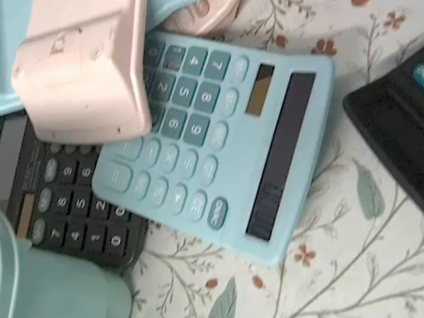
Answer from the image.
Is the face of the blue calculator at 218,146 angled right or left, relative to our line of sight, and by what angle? 21 degrees left.
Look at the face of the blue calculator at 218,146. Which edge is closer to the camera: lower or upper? Lower.
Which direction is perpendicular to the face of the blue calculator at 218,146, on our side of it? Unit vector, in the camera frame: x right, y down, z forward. [-0.36, -0.22, -0.91]
